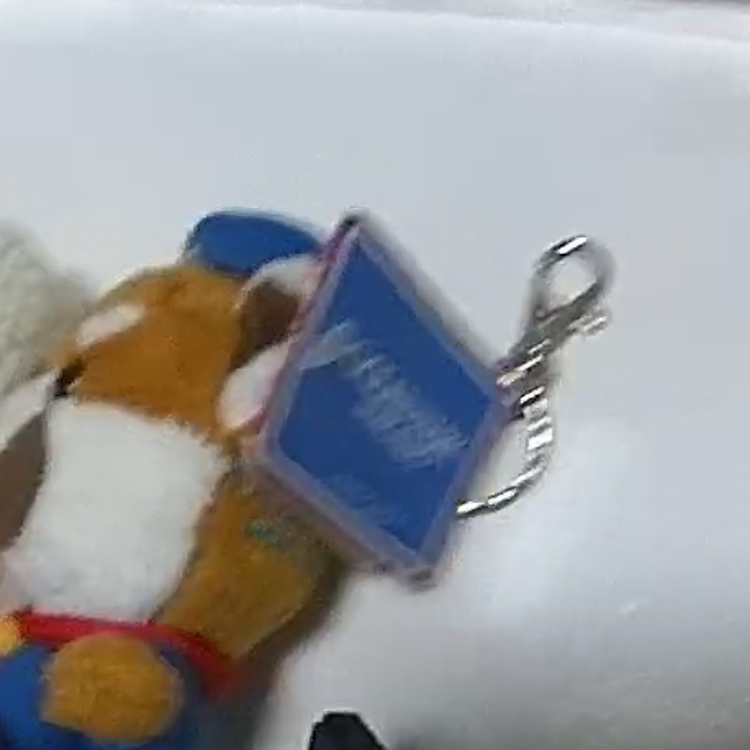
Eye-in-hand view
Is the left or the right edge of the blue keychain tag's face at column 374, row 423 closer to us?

Left

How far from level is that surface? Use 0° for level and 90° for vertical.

73°

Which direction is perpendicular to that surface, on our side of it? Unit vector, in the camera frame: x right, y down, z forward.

(0.80, 0.17, -0.57)

